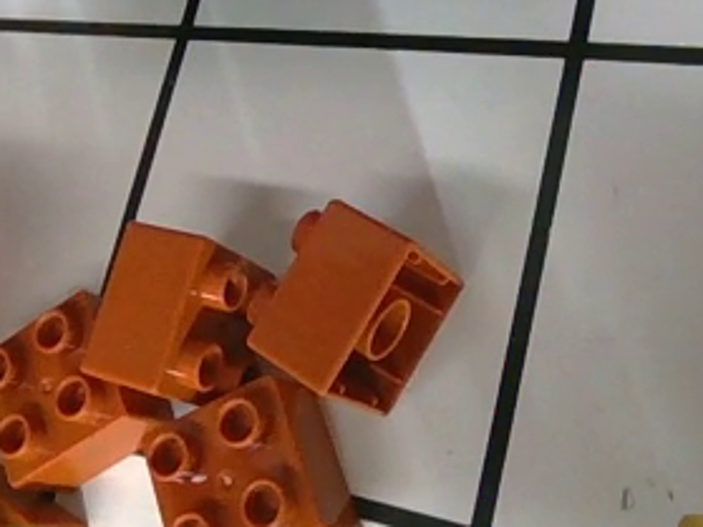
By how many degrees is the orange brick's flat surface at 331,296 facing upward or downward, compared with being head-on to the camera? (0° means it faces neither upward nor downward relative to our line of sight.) up by 15°
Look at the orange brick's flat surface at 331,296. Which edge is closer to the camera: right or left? right
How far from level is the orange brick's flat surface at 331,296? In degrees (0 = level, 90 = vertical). 1°
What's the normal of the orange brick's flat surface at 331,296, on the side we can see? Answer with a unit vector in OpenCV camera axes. x=-0.40, y=-0.26, z=-0.88
